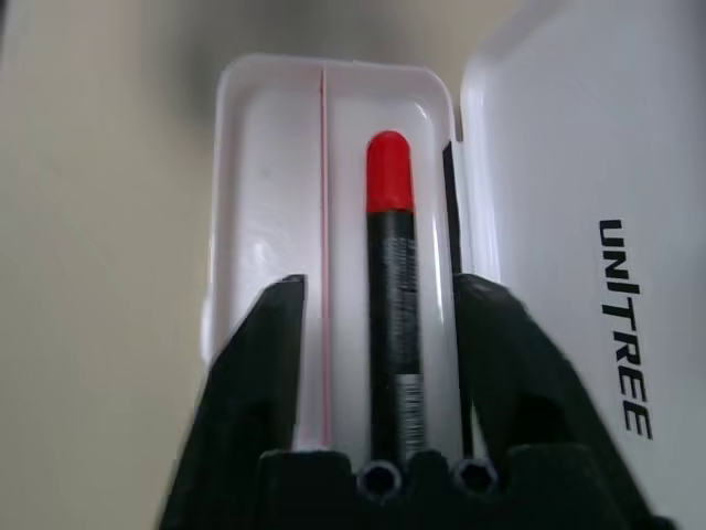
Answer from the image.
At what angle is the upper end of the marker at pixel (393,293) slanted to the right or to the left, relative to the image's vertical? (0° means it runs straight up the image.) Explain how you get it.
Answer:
Ends: upper (389,131); lower (397,464)
Result: to the left by 1 degree
